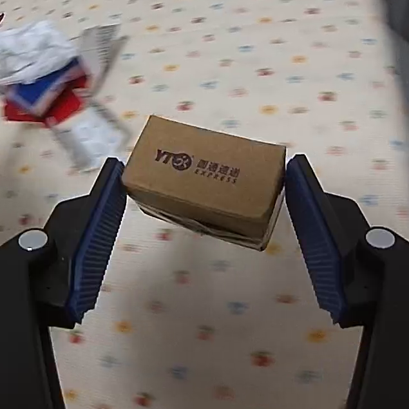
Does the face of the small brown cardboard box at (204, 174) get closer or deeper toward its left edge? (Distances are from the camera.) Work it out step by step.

Normal (right, down, forward): [-0.15, -0.32, -0.93]
Result: deeper

